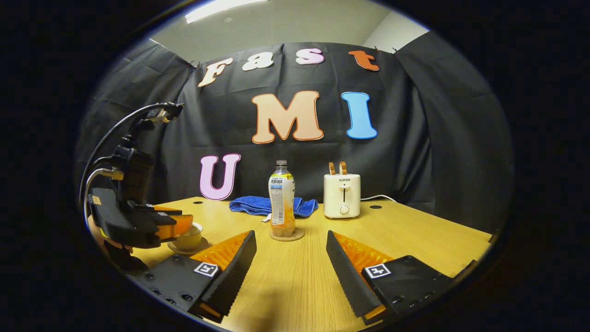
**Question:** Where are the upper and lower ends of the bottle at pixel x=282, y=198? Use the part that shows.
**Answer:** x=280, y=160 and x=284, y=236

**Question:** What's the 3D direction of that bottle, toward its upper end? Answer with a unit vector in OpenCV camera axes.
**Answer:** (-0.02, -1.00, 0.00)

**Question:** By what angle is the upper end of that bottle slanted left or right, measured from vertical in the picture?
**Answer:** Left by 3°

